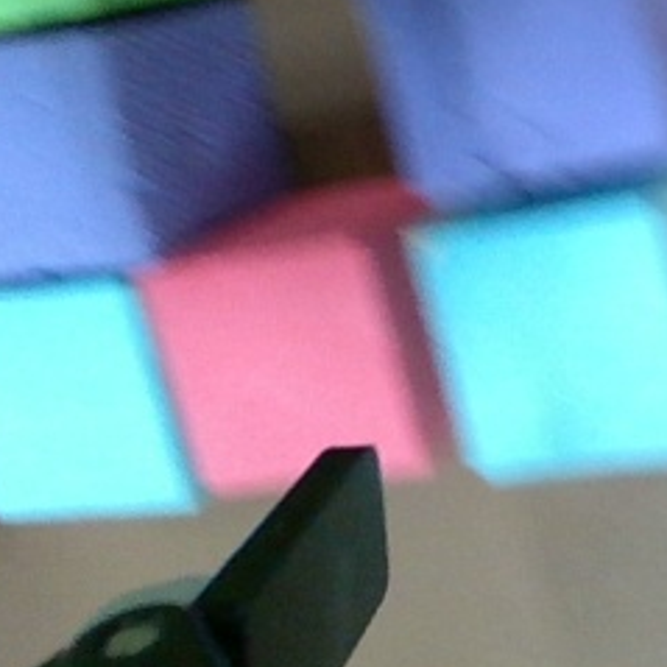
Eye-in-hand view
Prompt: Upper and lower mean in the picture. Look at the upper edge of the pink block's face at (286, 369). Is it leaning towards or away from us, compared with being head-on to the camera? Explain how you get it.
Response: Normal (right, down, forward): [-0.48, 0.37, -0.79]
Result: Towards.

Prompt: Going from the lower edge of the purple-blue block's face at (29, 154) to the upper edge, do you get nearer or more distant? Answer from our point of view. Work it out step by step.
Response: Normal (right, down, forward): [-0.48, 0.38, -0.79]
Result: Nearer.

